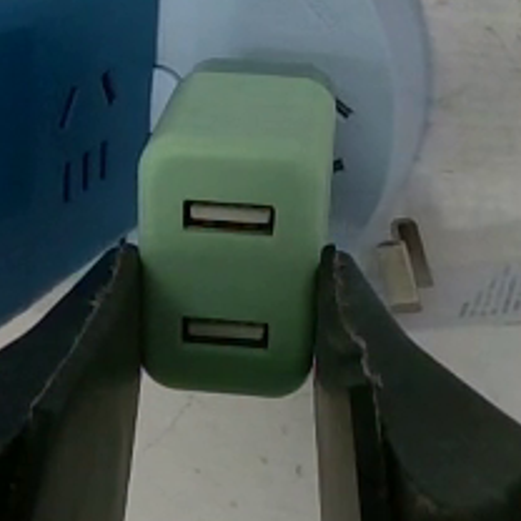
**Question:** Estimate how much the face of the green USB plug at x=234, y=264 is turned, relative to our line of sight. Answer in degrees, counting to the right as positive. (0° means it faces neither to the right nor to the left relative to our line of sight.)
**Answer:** -7

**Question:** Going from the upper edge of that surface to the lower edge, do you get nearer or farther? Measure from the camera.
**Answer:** Farther

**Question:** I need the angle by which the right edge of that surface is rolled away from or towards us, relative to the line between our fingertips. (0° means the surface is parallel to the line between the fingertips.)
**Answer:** 4 degrees towards us

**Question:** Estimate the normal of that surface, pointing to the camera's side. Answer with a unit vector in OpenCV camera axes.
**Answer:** x=-0.08, y=0.42, z=-0.91

